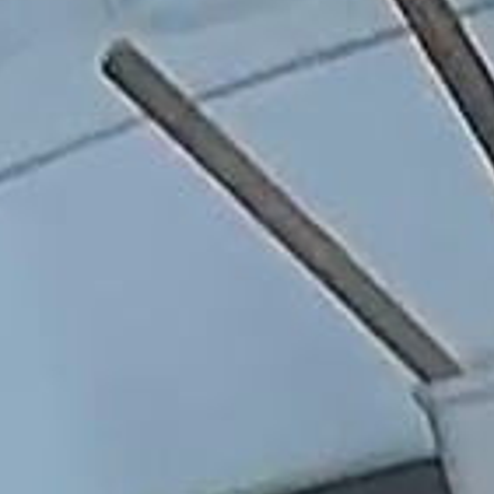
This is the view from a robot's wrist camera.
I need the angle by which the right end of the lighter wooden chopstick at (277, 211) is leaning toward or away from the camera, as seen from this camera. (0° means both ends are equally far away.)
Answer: 7° away
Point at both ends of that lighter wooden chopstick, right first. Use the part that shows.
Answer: (449, 377) and (105, 48)
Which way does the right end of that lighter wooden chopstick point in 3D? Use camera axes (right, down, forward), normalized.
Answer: x=0.71, y=0.69, z=0.11
